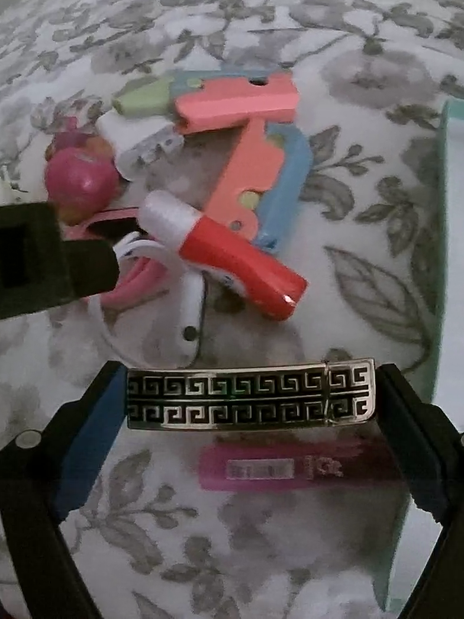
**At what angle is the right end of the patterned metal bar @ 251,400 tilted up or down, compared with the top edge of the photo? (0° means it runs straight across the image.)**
up by 3°

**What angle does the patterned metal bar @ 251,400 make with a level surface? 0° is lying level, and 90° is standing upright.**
8°

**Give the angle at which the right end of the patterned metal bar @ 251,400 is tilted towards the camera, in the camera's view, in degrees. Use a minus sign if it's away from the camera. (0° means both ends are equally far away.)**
3

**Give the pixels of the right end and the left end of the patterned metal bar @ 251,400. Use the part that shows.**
376,388 and 126,402

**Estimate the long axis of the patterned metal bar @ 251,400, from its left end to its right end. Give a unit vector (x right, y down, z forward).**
[0.99, -0.06, -0.08]

